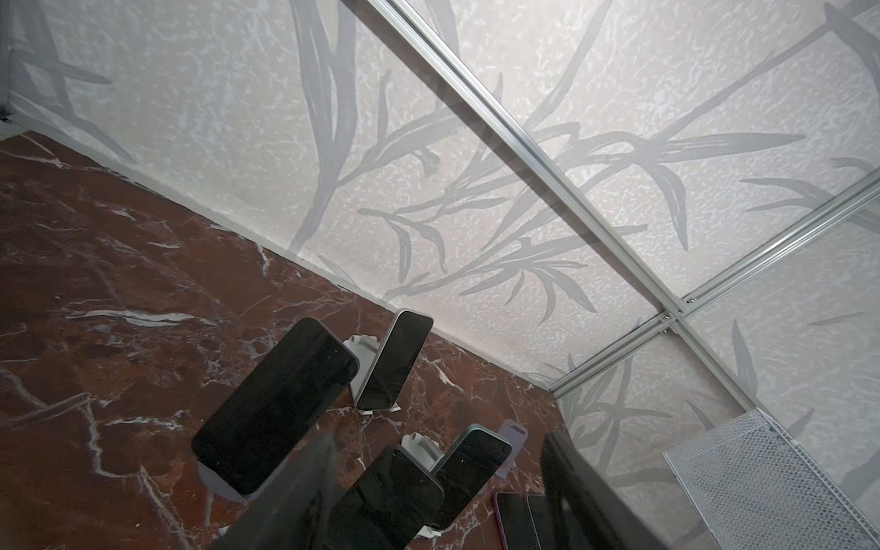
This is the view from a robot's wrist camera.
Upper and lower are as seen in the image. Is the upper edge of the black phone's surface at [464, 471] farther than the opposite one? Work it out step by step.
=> Normal (right, down, forward): [0.21, 0.34, -0.92]
Result: no
